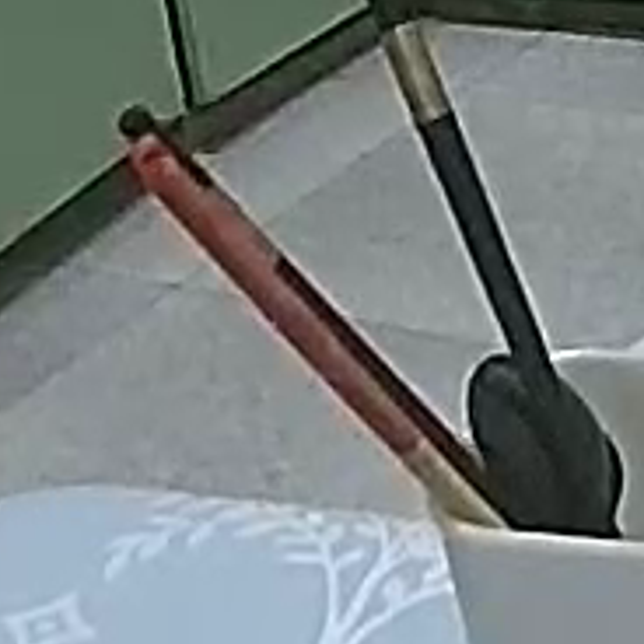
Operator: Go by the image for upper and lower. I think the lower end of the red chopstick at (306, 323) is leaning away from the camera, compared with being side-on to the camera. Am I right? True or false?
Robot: True.
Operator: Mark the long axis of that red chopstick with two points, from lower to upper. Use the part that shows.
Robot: (492, 519) and (124, 123)
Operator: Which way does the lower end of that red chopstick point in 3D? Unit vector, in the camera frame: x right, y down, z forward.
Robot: (0.59, 0.64, 0.50)
